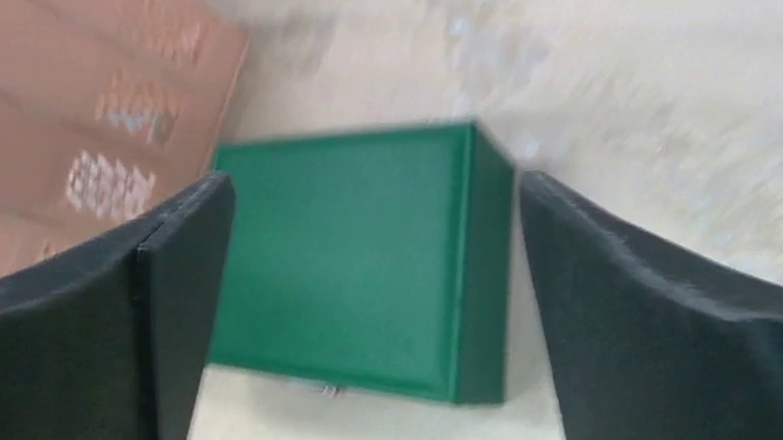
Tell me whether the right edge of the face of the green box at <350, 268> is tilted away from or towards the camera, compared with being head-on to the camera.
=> Towards the camera
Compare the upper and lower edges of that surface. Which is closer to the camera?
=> The lower edge
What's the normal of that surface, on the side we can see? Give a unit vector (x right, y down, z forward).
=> [-0.45, -0.23, -0.86]
